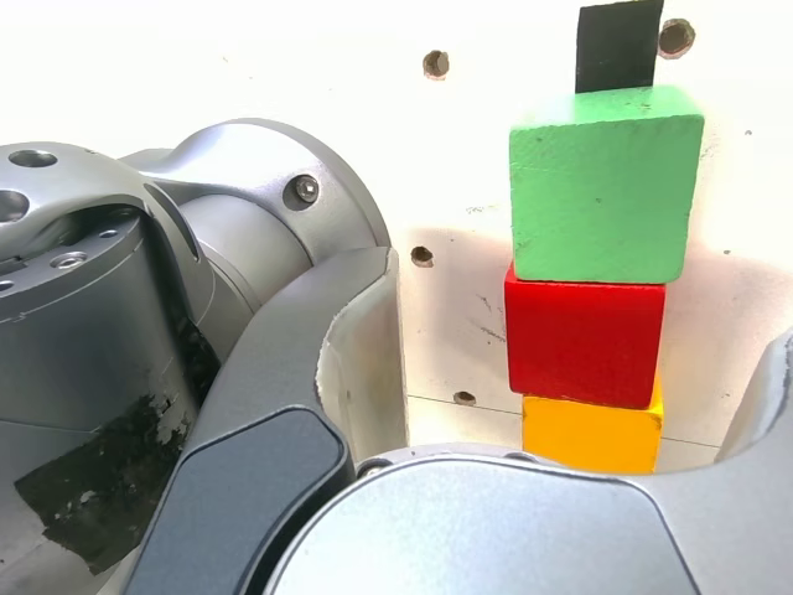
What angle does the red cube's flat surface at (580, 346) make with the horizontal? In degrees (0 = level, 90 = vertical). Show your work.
Normal (right, down, forward): x=-0.34, y=0.51, z=-0.79
Up: x=-0.34, y=0.51, z=-0.79
Result: 0°.

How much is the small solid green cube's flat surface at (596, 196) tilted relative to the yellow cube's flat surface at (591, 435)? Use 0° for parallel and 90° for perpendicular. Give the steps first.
Normal (right, down, forward): x=-0.30, y=0.49, z=-0.82
Other normal: x=-0.31, y=0.54, z=-0.79
Result: 3°.

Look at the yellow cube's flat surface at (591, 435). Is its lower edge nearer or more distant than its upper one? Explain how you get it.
Normal (right, down, forward): x=-0.31, y=0.54, z=-0.79
Result: More distant.

